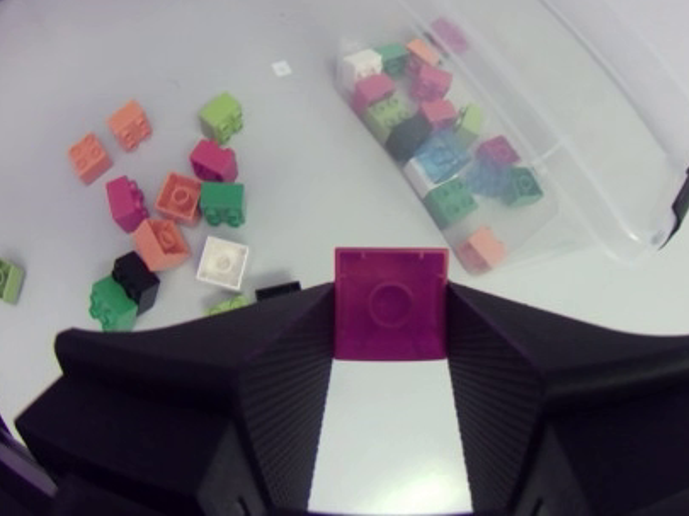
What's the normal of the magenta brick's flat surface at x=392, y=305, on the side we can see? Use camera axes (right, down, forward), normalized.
(-0.12, 0.08, -0.99)
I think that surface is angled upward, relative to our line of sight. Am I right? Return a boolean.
False
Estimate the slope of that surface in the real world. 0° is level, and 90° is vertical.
26 degrees.
